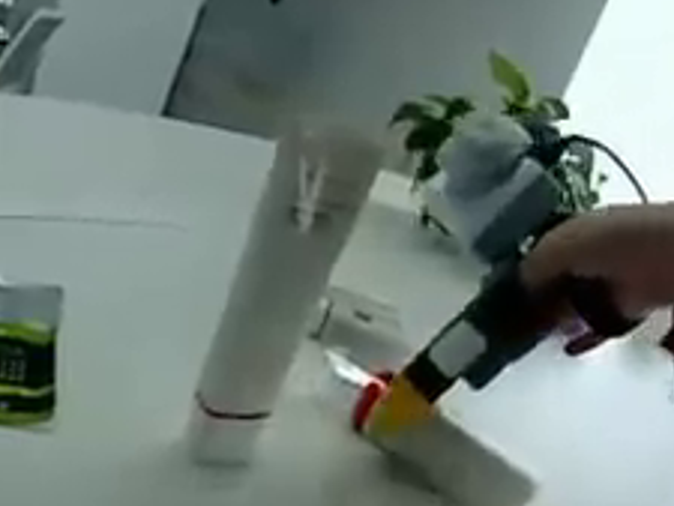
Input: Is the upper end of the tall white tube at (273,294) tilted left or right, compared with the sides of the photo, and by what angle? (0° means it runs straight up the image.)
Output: Right by 22 degrees
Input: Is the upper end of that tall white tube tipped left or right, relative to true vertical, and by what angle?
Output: 0 degrees
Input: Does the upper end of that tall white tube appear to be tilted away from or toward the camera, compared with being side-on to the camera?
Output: Toward
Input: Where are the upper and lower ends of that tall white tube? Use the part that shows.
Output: (342,127) and (206,463)
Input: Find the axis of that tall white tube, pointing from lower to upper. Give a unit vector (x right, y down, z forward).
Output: (0.39, -0.89, -0.23)
